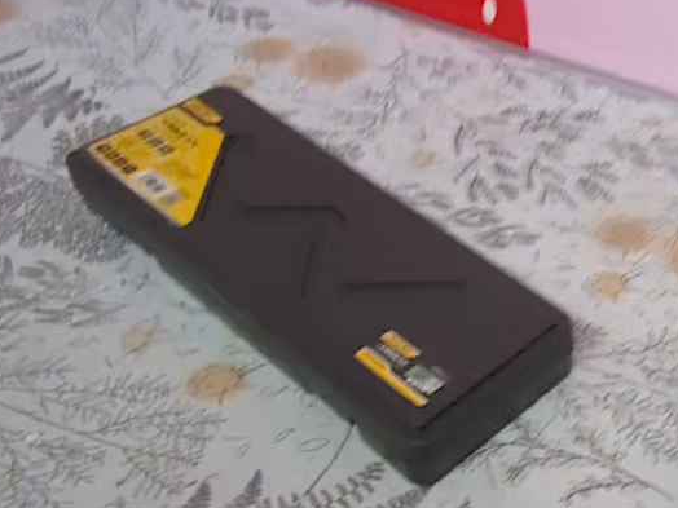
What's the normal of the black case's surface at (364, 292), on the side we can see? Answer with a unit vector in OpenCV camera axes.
x=-0.19, y=-0.77, z=-0.61

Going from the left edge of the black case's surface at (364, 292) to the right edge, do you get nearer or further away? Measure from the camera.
Nearer

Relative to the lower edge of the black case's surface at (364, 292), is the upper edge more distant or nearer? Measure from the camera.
More distant

